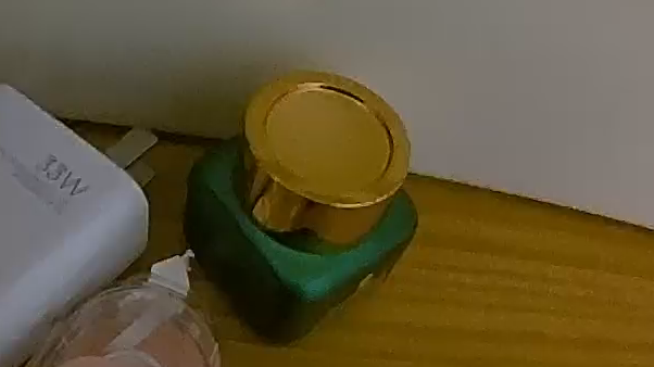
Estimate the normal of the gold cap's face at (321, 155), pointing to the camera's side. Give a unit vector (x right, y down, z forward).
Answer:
x=0.26, y=-0.54, z=-0.80
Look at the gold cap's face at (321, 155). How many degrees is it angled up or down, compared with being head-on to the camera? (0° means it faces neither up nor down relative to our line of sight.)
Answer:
36 degrees up
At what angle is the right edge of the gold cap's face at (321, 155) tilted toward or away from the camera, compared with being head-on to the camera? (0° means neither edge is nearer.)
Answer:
17 degrees away
